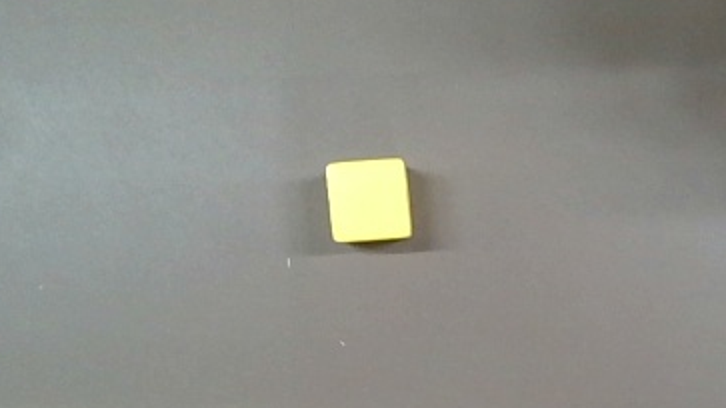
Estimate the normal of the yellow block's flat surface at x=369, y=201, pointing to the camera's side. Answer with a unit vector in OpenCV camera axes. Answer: (-0.11, -0.03, -0.99)
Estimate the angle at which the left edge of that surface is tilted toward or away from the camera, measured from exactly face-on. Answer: away by 6 degrees
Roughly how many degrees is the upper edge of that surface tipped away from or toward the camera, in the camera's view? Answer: away by 2 degrees
